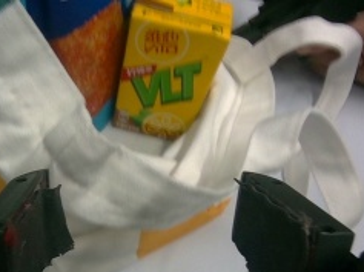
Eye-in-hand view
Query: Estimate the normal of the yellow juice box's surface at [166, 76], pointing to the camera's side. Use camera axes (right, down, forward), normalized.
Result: (-0.09, 0.73, -0.68)
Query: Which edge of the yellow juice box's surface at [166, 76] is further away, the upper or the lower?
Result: the lower edge
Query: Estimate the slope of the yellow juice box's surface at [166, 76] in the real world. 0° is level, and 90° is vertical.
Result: 89°
